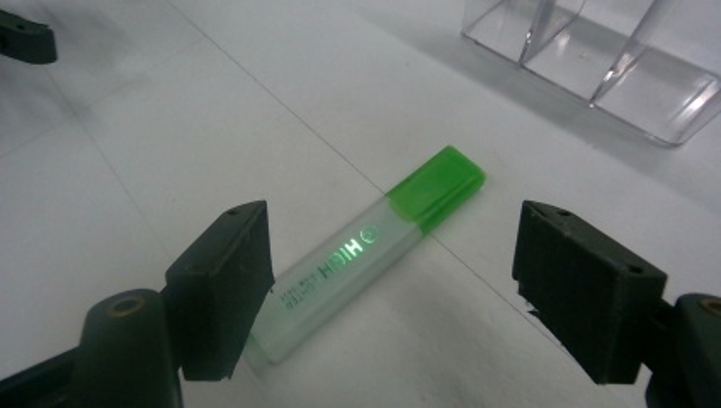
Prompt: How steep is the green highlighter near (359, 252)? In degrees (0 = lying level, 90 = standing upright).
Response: 0 degrees

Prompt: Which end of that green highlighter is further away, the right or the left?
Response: Right

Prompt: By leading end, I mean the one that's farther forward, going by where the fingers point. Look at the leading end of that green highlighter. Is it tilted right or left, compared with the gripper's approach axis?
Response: Right

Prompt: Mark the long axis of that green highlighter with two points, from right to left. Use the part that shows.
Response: (469, 157) and (242, 353)

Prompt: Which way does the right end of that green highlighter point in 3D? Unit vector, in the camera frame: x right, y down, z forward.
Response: (0.75, -0.61, 0.26)

